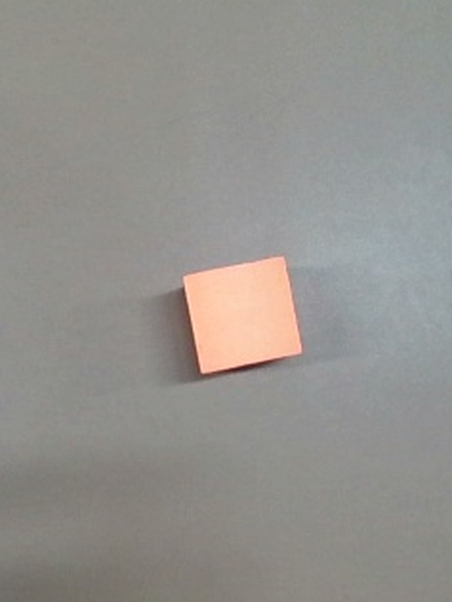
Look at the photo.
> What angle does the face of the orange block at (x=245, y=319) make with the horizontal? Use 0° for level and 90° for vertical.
1°
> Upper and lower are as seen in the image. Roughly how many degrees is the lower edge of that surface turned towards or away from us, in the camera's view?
towards by 4°
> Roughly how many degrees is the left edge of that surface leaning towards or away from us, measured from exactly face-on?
towards by 2°
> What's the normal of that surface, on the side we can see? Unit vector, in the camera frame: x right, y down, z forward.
(0.01, -0.09, -1.00)
